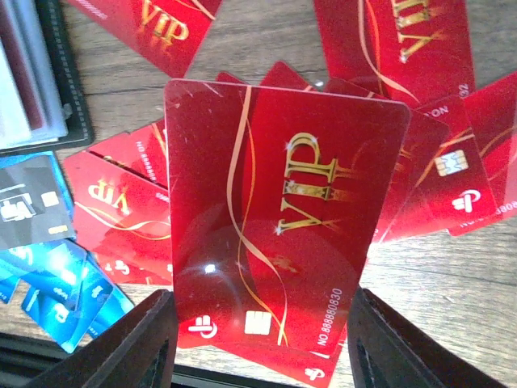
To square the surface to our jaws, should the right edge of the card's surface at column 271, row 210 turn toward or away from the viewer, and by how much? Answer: turn it 3 degrees away from the viewer
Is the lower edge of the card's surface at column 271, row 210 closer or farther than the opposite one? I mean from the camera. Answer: farther
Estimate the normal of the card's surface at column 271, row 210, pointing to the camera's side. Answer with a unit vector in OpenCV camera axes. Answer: x=-0.06, y=0.42, z=-0.91
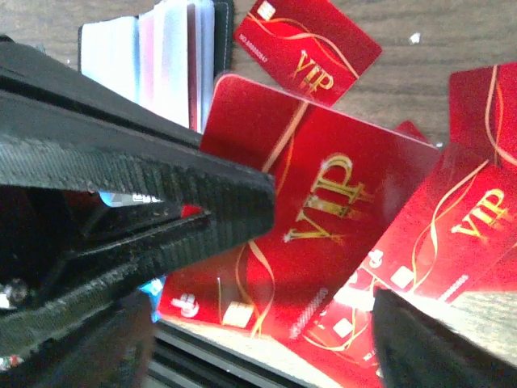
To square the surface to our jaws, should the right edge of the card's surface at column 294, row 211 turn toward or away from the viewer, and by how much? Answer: turn it 1 degree toward the viewer
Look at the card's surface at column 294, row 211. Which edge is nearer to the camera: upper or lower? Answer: upper
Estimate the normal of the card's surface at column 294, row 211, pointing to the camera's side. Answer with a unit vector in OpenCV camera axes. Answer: x=0.01, y=0.56, z=-0.83
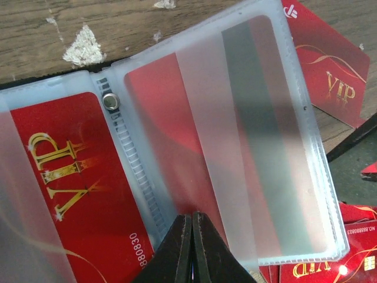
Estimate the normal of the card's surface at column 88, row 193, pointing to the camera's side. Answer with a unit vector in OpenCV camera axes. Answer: x=0.37, y=0.00, z=-0.93
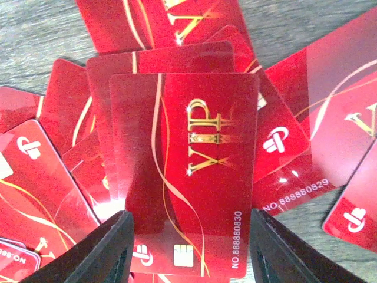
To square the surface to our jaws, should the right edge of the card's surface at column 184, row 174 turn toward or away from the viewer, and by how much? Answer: turn it 5 degrees away from the viewer
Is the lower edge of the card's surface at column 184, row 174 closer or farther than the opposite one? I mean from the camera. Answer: farther
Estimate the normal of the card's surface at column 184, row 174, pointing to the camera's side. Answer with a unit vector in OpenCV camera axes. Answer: x=-0.09, y=0.20, z=-0.98
